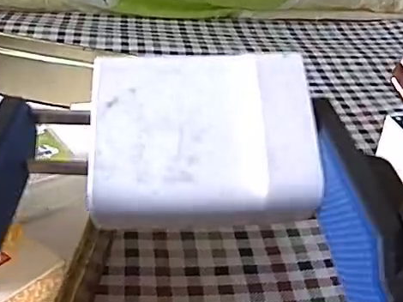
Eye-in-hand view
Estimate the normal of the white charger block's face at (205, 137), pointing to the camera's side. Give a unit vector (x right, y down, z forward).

[0.07, -0.30, -0.95]

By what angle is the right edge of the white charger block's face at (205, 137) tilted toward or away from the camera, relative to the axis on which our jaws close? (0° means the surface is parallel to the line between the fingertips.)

toward by 1 degree

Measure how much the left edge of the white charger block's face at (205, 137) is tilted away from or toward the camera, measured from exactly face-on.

toward by 4 degrees

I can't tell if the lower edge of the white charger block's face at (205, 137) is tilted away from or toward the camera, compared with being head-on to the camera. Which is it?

toward

